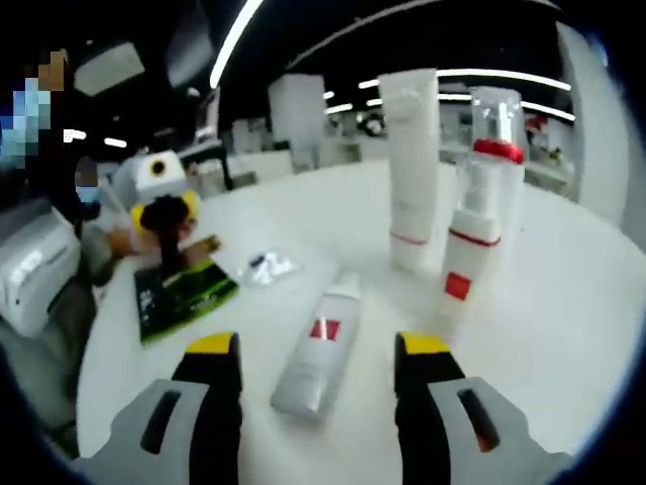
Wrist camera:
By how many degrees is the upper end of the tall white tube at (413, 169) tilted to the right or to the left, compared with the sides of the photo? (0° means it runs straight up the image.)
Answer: 0°
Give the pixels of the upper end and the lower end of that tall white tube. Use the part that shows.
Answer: (405, 67) and (406, 272)
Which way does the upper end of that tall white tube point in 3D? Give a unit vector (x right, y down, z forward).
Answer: x=-0.08, y=-0.91, z=-0.42
